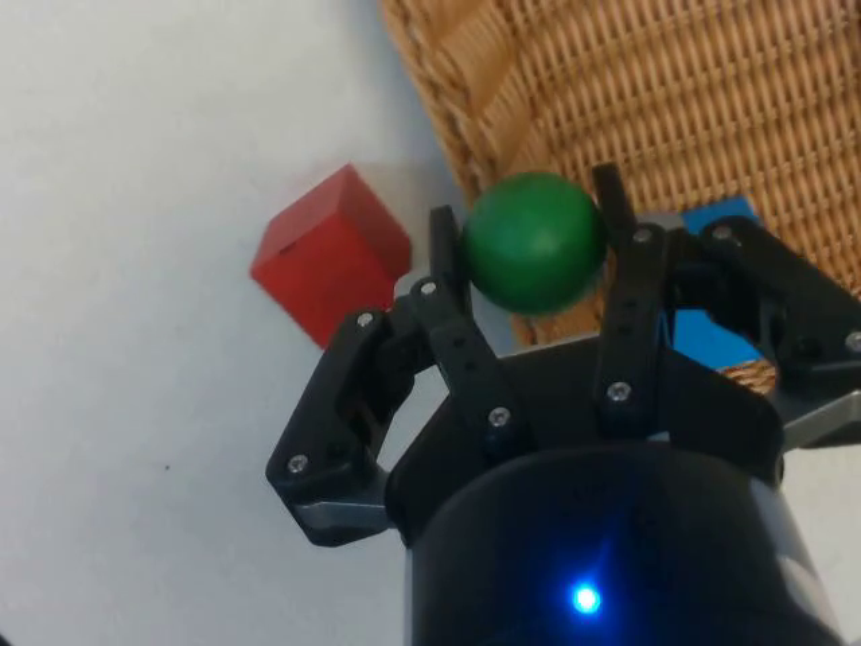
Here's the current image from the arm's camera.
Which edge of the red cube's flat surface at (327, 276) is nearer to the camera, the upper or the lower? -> the upper edge
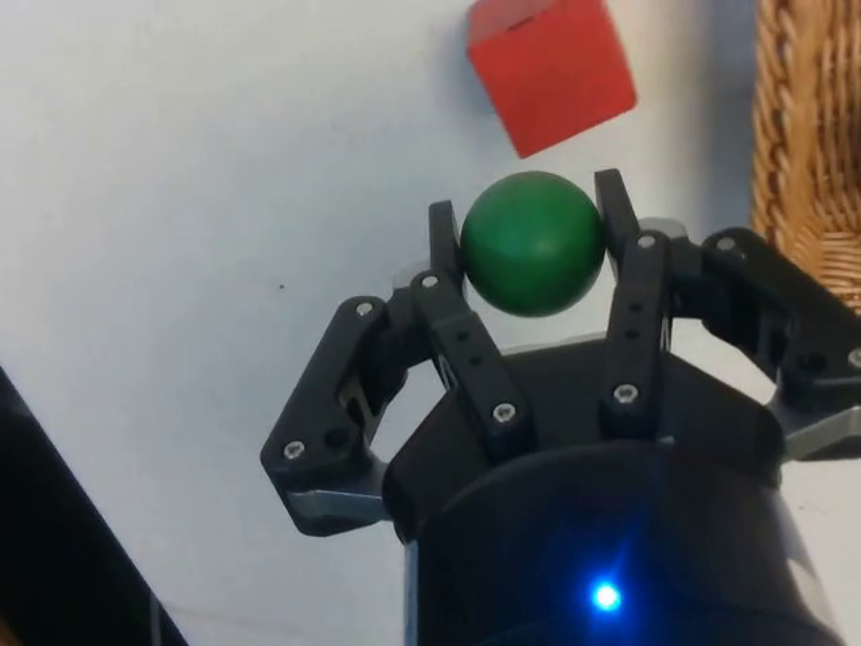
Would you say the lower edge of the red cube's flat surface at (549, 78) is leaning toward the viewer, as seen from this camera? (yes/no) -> no
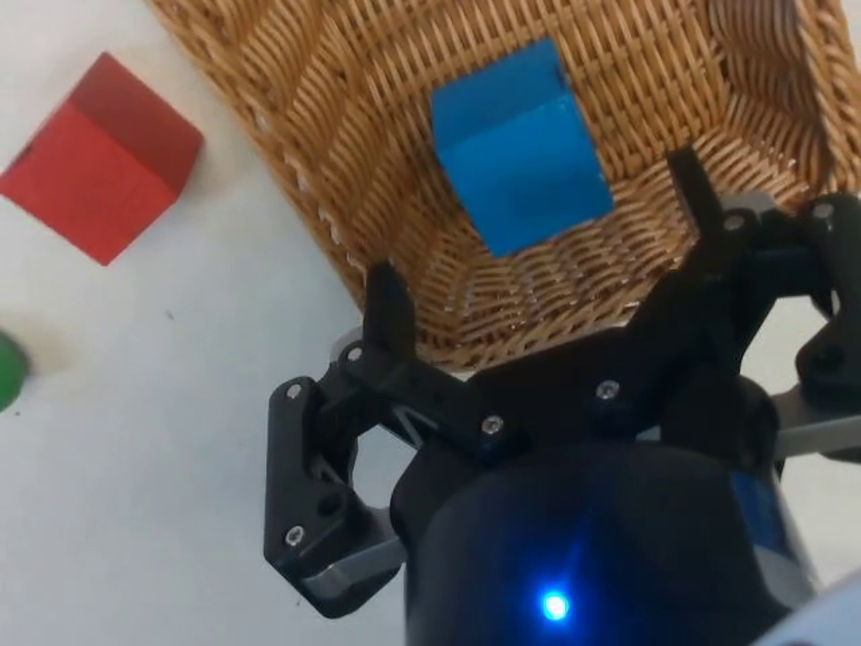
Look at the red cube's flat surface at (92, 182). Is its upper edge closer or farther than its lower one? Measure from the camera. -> closer
